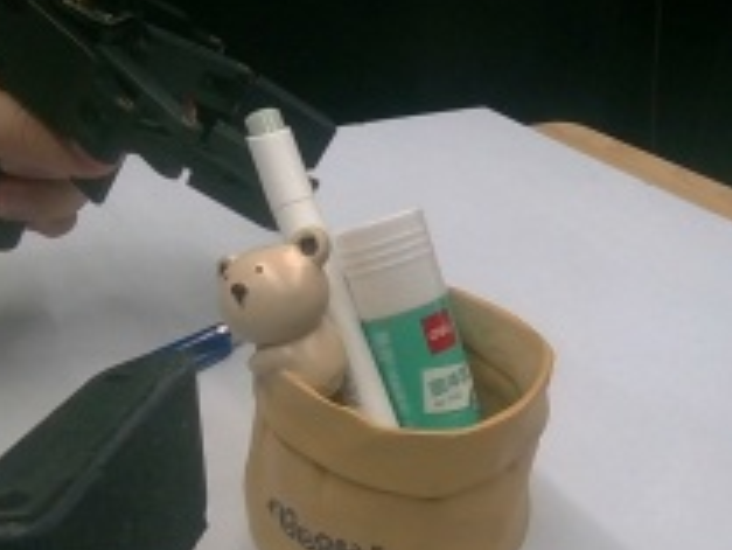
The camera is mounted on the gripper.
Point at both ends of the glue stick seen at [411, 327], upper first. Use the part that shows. [373, 222] and [448, 432]
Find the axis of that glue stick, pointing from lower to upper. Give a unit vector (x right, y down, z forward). (-0.34, -0.94, -0.10)
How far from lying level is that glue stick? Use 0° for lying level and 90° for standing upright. 60 deg
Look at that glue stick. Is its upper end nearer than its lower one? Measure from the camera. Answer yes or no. yes
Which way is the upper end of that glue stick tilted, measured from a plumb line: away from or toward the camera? away from the camera
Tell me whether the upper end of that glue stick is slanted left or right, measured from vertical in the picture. left
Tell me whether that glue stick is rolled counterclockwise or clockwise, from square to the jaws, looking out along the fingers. counterclockwise
